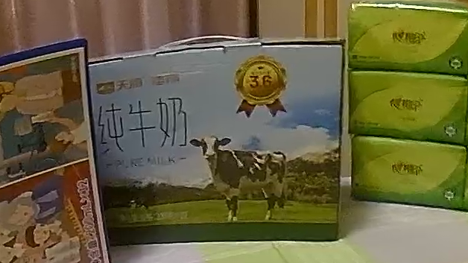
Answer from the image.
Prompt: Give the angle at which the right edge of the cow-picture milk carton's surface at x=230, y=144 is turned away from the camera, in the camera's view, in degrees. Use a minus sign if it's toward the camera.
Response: -11

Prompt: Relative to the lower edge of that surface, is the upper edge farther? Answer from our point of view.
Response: no

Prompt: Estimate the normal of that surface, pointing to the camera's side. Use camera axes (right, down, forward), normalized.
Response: (-0.19, 0.20, -0.96)

